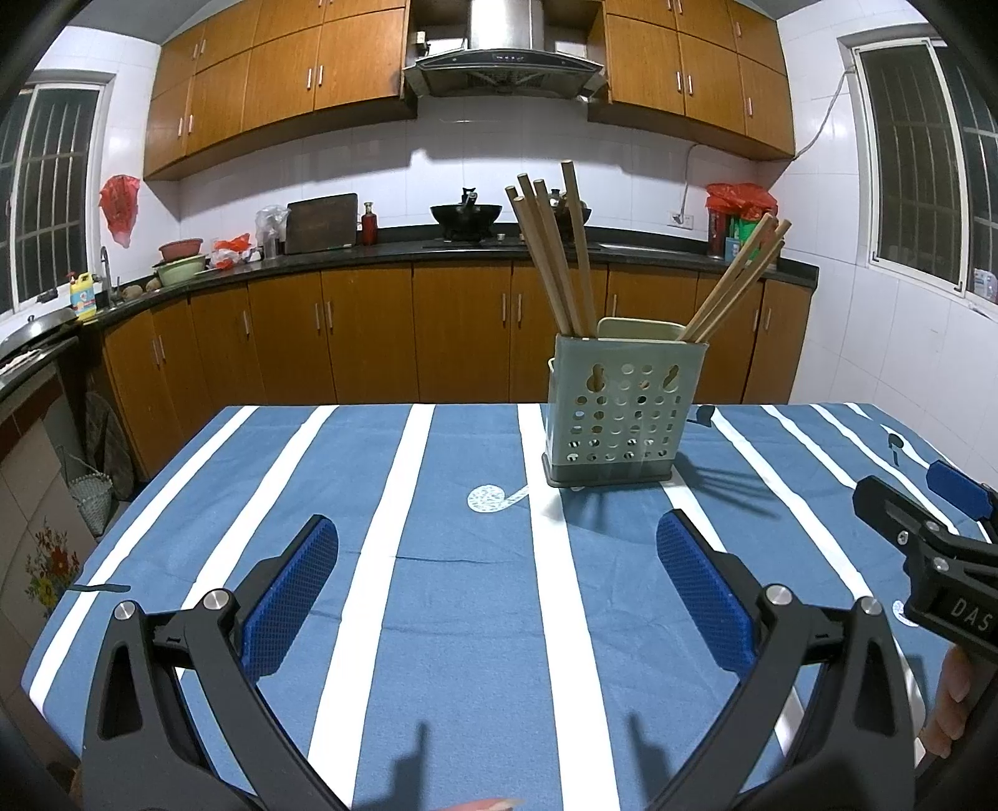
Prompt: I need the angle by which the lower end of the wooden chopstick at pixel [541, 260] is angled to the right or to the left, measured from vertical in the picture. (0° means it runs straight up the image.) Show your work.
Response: Ends: lower [566, 336]; upper [513, 185]
Result: 19° right

